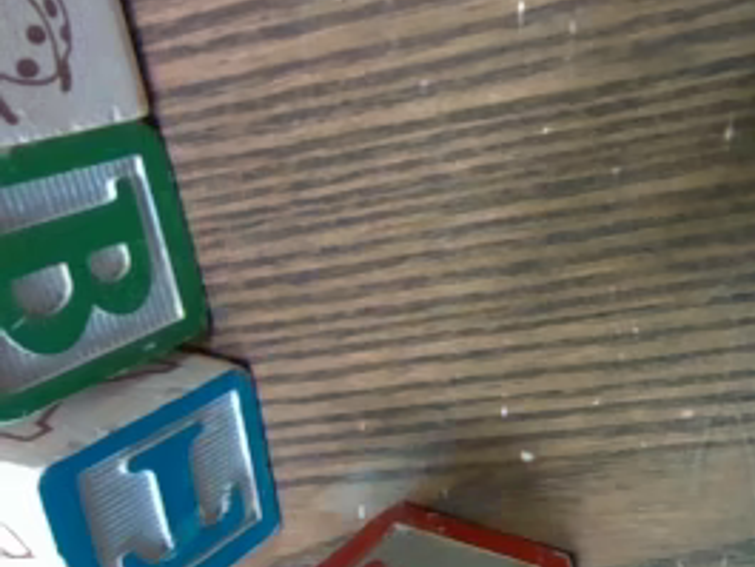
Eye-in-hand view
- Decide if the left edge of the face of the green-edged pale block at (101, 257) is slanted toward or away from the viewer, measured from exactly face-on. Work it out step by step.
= Normal (right, down, forward): x=0.77, y=0.13, z=-0.62
Result: Toward the viewer
